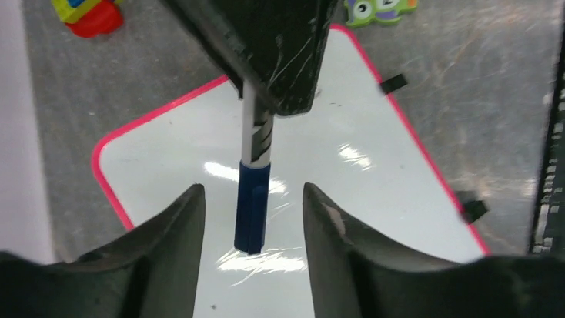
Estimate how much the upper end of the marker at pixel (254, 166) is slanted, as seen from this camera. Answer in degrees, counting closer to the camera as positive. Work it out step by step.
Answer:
Ends: upper (257, 80); lower (250, 254)
Axis, lower to upper (right, down, forward): [0.07, -0.89, -0.46]
Result: 31
